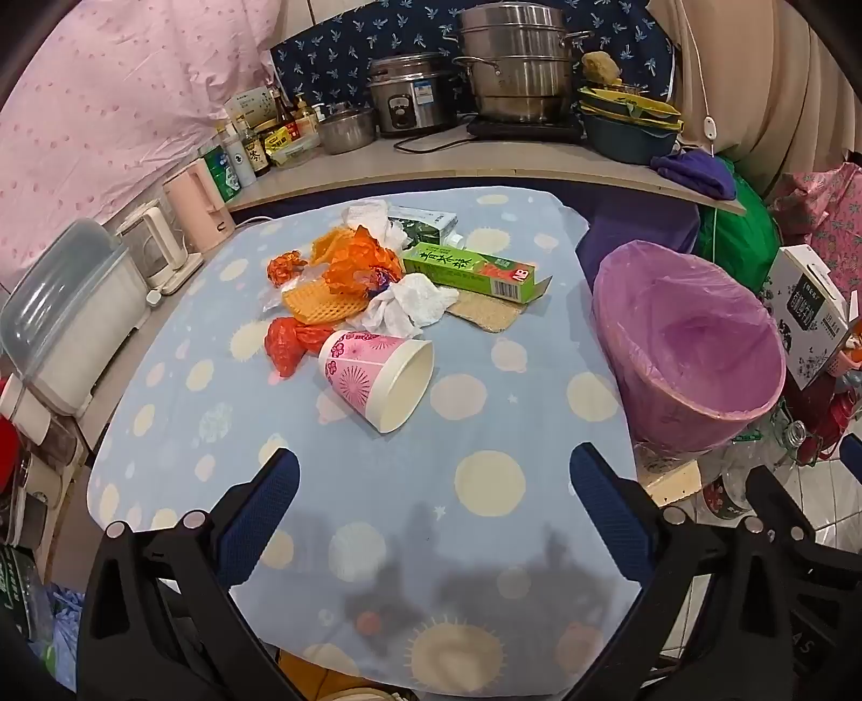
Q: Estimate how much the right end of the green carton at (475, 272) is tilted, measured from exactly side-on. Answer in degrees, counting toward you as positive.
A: 25
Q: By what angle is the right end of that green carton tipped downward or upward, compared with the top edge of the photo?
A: 15 degrees down
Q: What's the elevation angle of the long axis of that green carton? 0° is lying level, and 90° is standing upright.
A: 0 degrees
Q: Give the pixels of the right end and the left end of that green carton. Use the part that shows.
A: (547, 293) and (402, 254)
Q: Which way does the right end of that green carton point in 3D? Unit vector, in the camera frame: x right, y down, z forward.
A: x=0.83, y=0.34, z=-0.45
